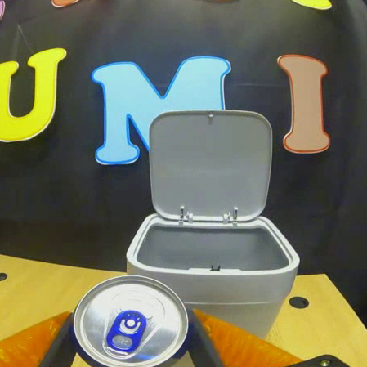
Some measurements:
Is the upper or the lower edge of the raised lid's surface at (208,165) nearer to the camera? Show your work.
Normal (right, down, forward): (-0.02, 0.33, -0.94)
Result: upper

